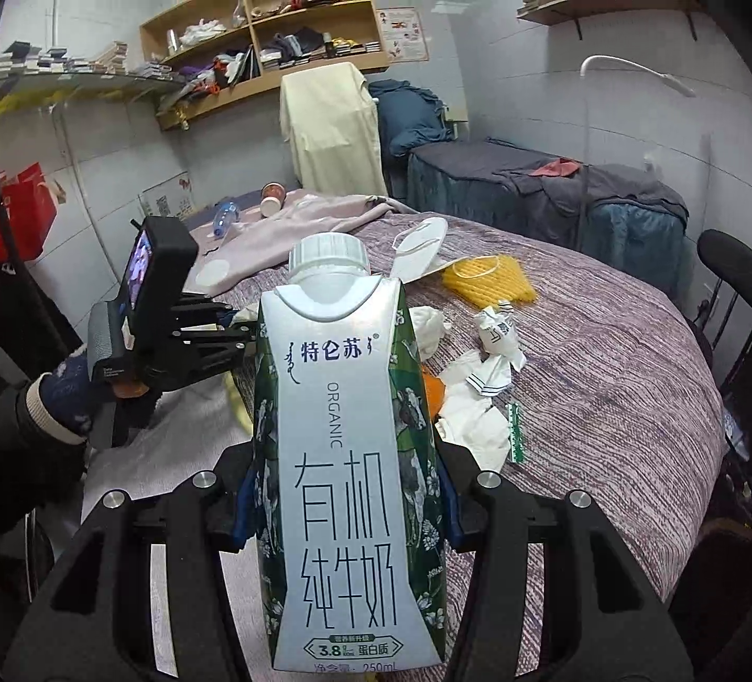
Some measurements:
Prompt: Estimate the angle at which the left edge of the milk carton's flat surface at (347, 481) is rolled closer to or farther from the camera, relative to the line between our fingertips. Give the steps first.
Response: Normal (right, down, forward): [0.04, -0.46, -0.89]
Line between the fingertips: [1.00, 0.00, 0.09]
Result: Farther by 2°

